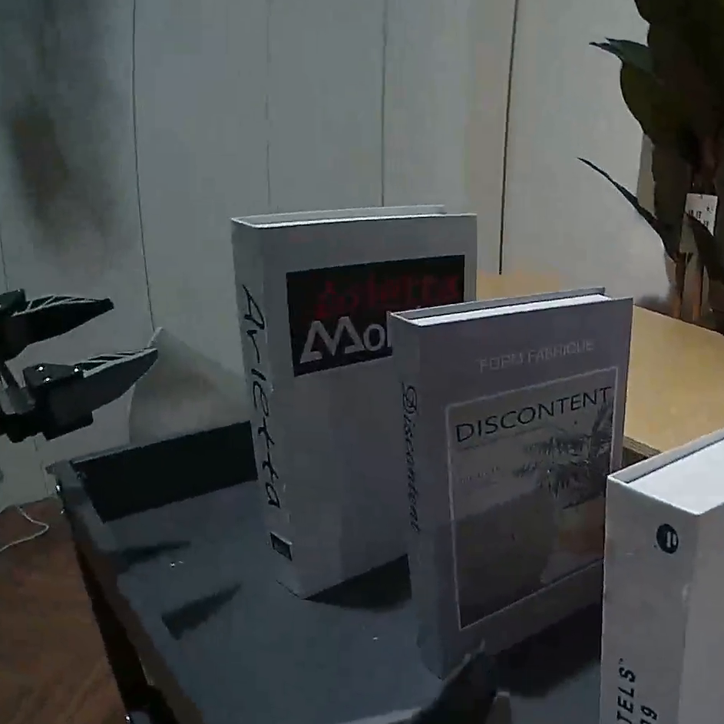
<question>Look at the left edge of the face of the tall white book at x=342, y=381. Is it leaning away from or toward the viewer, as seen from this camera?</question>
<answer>toward</answer>
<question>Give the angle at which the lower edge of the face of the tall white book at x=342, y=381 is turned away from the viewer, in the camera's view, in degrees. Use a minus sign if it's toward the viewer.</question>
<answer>19</answer>
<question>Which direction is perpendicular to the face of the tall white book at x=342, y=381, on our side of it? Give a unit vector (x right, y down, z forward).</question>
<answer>(0.53, 0.27, -0.81)</answer>
